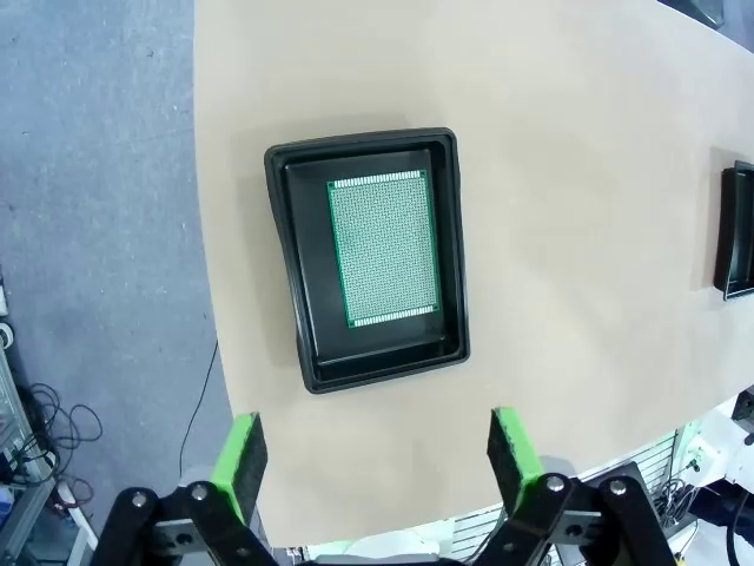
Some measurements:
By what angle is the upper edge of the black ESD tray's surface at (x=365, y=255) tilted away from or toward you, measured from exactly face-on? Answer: toward me by 11°
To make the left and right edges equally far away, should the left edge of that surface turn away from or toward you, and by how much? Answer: turn it away from me by 12°
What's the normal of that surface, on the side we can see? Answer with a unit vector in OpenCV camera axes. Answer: (0.23, 0.24, -0.94)
